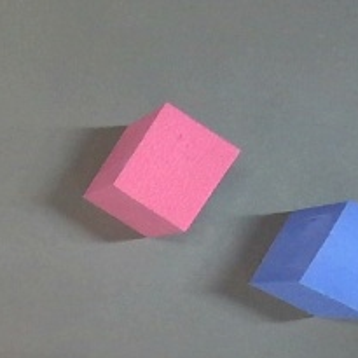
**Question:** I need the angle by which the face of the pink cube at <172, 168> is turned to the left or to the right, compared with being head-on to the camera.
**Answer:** Right by 24°.

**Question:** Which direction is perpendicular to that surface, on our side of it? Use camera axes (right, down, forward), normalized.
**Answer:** (0.41, -0.11, -0.90)

